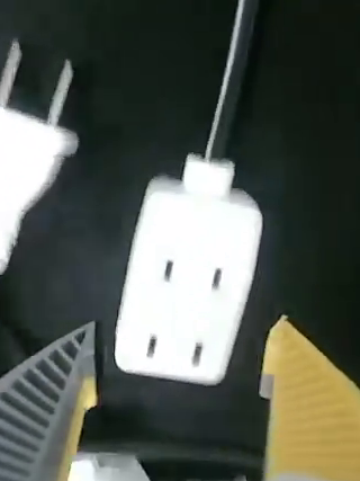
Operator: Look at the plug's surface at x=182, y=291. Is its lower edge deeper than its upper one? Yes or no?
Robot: Yes
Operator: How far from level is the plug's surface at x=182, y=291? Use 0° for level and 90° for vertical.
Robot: 4 deg
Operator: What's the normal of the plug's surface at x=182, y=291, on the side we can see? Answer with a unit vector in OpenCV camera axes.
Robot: [0.06, 0.33, -0.94]
